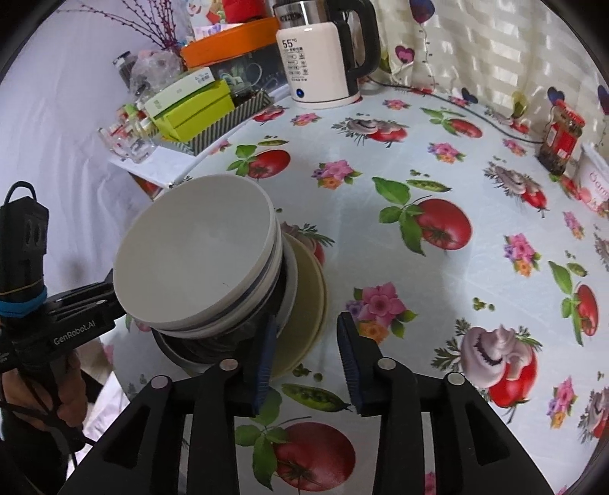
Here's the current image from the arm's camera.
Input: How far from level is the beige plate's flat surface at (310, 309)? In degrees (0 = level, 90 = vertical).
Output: 1 degree.
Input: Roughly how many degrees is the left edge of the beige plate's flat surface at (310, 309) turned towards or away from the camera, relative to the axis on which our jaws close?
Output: 11 degrees away.
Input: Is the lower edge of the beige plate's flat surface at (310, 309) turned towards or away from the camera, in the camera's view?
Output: Towards.
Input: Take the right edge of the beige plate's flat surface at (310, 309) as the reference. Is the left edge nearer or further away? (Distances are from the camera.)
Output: Further away.
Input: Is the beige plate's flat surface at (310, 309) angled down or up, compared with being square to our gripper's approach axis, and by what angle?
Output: 44 degrees up.
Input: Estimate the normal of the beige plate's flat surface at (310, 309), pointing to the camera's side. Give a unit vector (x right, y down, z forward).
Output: x=-0.19, y=-0.53, z=-0.83
